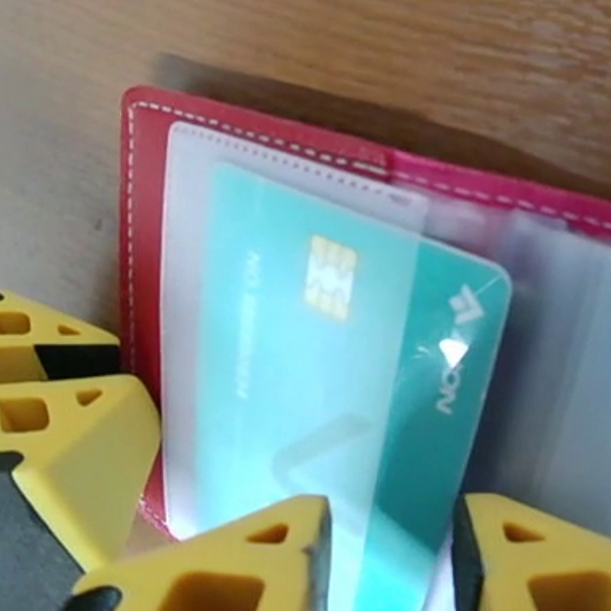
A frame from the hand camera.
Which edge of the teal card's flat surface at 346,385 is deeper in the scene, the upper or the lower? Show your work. Normal (right, down, forward): x=-0.64, y=0.20, z=-0.74
Result: Lower
